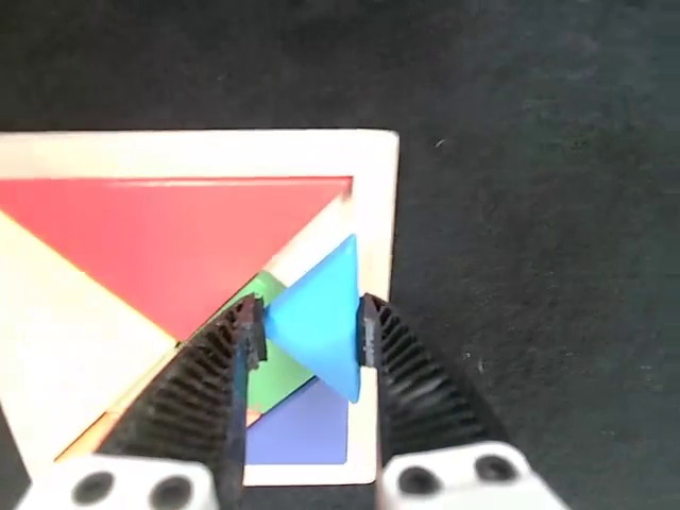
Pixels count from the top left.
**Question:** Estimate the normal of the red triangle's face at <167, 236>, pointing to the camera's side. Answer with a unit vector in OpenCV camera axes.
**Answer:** [0.07, 0.44, -0.90]

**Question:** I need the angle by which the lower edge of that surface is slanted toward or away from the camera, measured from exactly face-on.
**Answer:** 24 degrees away from the camera

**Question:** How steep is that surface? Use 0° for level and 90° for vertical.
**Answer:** 1 degree

